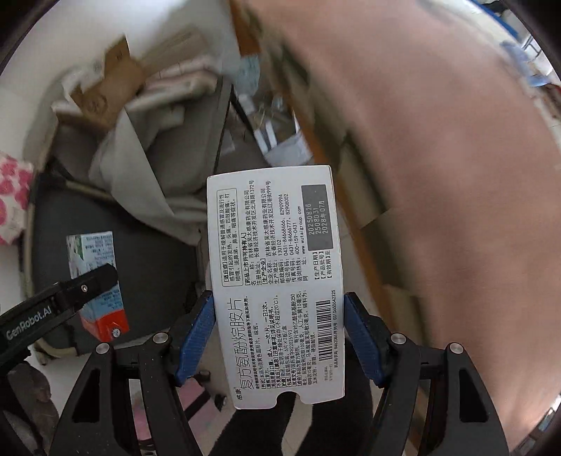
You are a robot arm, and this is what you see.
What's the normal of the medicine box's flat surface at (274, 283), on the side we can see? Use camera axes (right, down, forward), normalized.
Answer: [0.03, -0.12, -0.99]
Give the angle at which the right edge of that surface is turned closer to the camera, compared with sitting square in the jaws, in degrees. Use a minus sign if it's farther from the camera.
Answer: -1
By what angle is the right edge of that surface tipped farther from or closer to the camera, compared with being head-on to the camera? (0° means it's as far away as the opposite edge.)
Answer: 0 degrees
